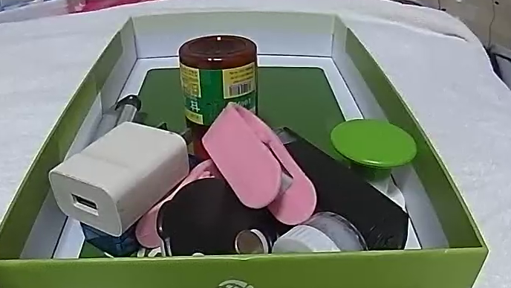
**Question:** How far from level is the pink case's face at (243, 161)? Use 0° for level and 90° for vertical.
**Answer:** 40 degrees

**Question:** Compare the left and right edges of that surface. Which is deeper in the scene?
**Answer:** the left edge

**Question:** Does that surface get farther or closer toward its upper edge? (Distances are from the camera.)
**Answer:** farther

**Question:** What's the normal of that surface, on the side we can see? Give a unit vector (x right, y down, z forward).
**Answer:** (-0.53, -0.45, -0.72)

